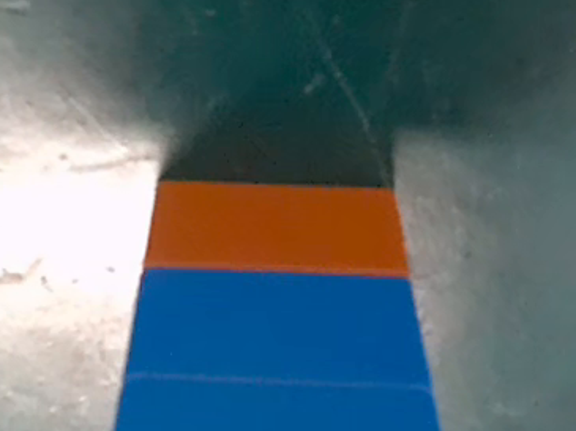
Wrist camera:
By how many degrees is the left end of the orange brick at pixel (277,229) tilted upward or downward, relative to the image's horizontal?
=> upward by 3°
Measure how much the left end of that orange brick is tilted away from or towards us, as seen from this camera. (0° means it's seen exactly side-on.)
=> towards us by 2°
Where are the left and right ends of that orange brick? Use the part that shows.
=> (148,223) and (409,235)
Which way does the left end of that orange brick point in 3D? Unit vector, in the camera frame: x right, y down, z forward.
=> [-1.00, -0.04, -0.05]
